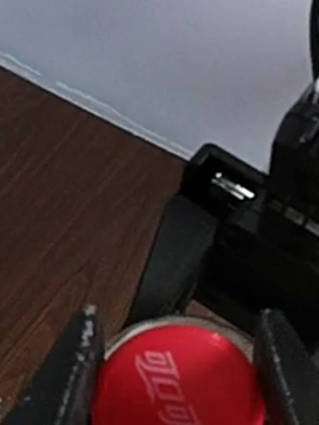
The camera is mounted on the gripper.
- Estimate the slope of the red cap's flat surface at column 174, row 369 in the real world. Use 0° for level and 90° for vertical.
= 27°
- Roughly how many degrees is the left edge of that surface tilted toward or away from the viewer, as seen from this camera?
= 3° away
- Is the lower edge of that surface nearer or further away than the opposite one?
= Nearer
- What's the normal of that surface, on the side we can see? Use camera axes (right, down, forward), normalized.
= (-0.07, -0.44, -0.89)
